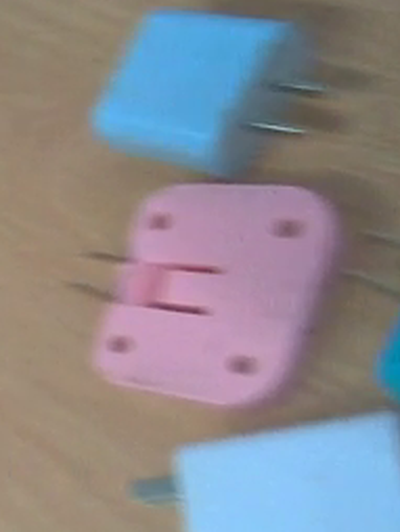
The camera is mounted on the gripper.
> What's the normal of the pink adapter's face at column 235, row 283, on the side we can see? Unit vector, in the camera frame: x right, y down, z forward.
(-0.31, -0.33, -0.89)
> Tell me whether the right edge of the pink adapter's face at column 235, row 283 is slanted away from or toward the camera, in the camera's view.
Toward.
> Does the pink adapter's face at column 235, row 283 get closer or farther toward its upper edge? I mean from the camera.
Farther.
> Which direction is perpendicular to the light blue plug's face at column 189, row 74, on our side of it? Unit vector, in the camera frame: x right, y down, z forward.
(-0.27, -0.33, -0.91)
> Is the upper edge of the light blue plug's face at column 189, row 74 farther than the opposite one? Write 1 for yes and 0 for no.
1
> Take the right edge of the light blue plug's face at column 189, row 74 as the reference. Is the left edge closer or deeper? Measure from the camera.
Deeper.
